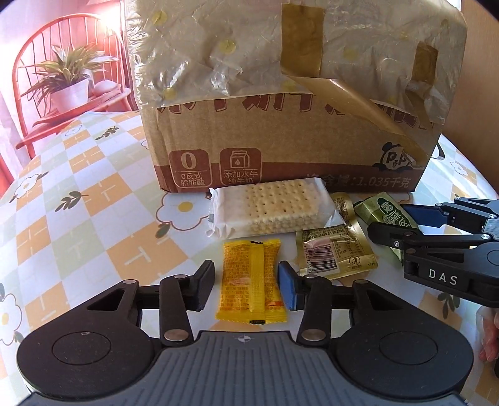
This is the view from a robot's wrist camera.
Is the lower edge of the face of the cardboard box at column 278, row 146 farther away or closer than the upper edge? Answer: farther away
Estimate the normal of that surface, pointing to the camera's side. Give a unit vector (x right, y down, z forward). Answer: [0.04, 0.70, -0.71]
